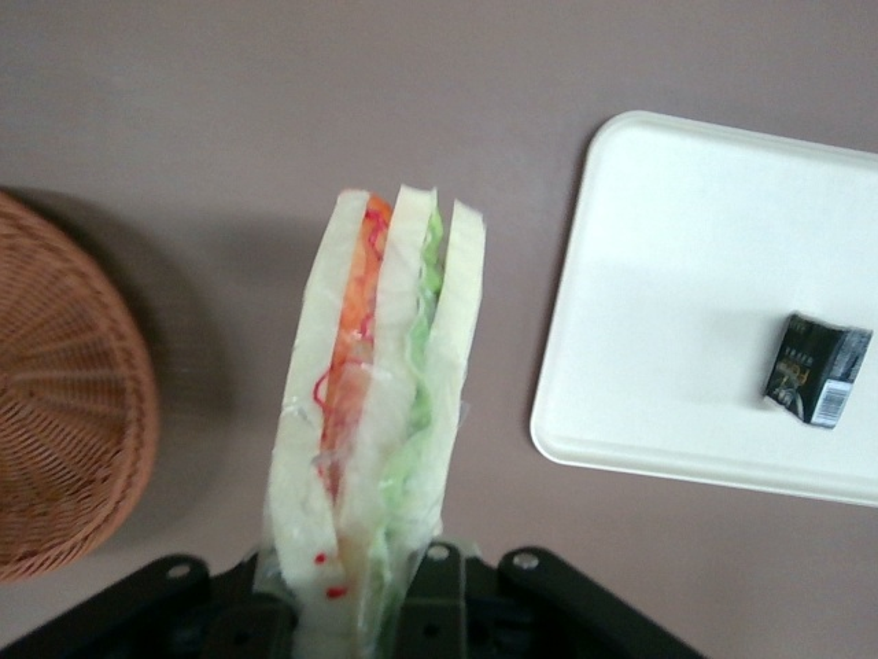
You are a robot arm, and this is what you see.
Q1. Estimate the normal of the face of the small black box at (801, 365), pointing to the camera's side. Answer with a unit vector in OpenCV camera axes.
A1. x=-0.98, y=-0.19, z=-0.07

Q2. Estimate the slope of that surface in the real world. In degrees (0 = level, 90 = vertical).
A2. 90 degrees.

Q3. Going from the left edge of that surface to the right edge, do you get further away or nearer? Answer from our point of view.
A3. Nearer.

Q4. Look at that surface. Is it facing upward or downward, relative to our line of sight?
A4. Up.

